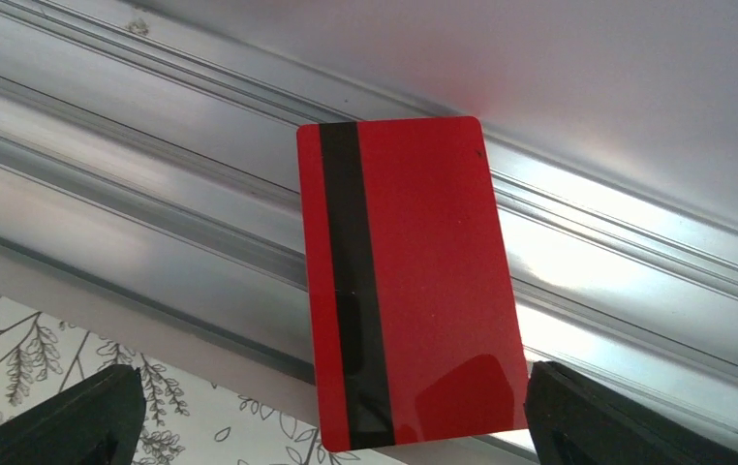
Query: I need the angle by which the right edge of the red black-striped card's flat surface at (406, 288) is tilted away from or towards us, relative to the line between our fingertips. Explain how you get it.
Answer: Normal (right, down, forward): [0.14, -0.24, -0.96]
Line between the fingertips: [1.00, -0.01, 0.06]
Result: 5 deg away from us
